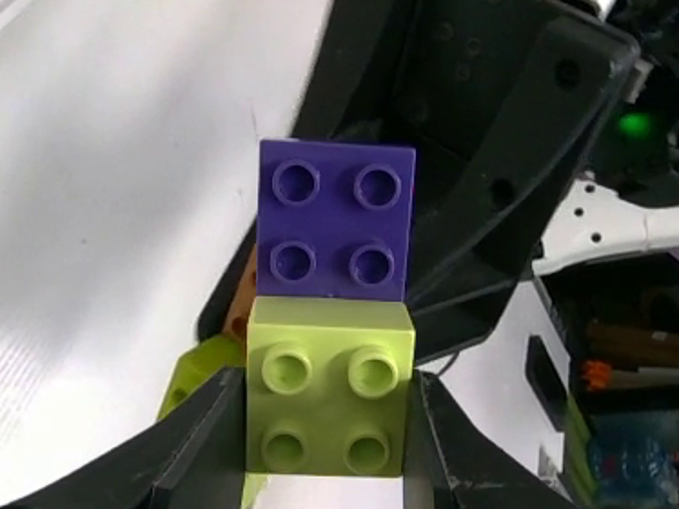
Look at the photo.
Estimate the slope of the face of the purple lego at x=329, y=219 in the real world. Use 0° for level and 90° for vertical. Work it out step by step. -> Normal (right, down, forward): [0.03, 0.11, -0.99]
Up: [0.84, -0.19, -0.51]
Result: 59°
